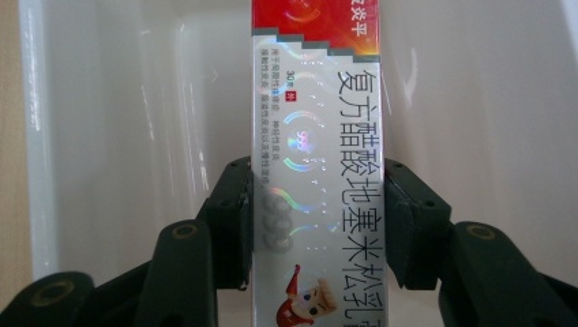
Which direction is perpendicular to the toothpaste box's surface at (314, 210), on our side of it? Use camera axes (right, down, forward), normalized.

[-0.04, -0.11, -0.99]

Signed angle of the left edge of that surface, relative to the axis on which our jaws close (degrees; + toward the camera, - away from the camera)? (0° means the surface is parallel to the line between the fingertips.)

-3

